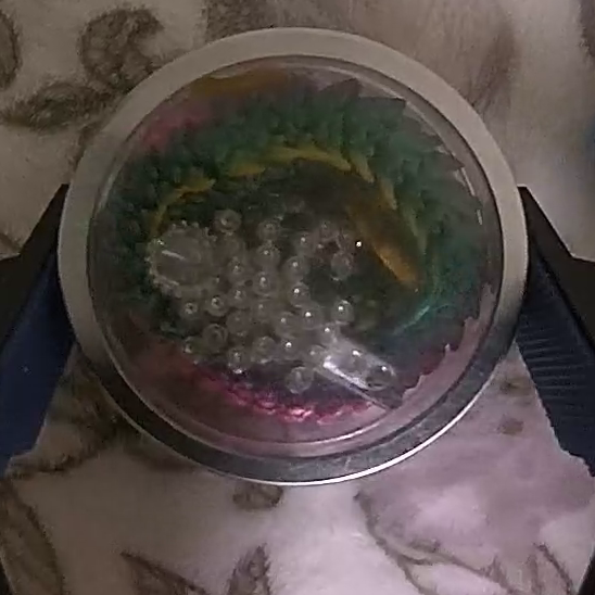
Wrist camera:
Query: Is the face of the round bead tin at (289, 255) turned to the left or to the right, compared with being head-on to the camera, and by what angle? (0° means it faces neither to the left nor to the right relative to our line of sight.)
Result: 3 deg right
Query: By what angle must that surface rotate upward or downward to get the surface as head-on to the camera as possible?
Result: Turn it 3 deg up
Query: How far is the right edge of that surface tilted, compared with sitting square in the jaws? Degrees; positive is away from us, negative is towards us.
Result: 2
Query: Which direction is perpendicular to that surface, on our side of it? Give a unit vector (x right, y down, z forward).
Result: x=0.06, y=0.11, z=-0.99
